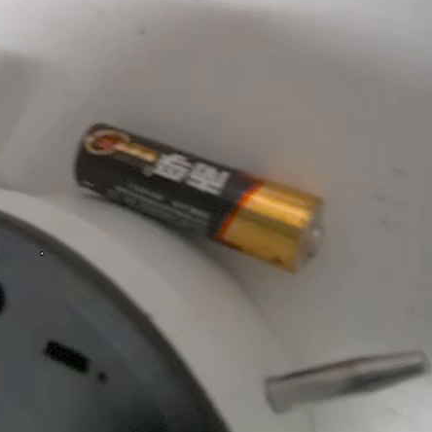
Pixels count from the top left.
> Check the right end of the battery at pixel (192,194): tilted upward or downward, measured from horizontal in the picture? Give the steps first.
Ends: right (318,241); left (78,150)
Result: down
